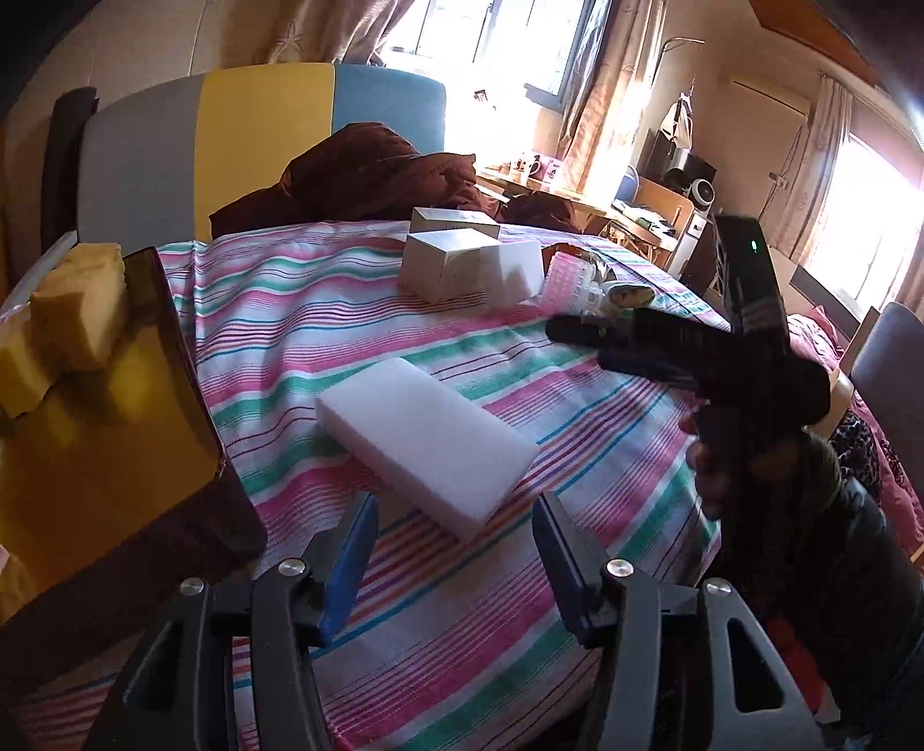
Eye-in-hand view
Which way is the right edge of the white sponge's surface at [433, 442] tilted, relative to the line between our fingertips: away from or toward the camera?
away

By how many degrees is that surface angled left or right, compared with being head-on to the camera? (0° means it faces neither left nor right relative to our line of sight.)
11° right

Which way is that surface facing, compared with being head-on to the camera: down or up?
up

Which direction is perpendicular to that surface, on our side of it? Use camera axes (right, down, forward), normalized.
x=0.20, y=-0.77, z=-0.61

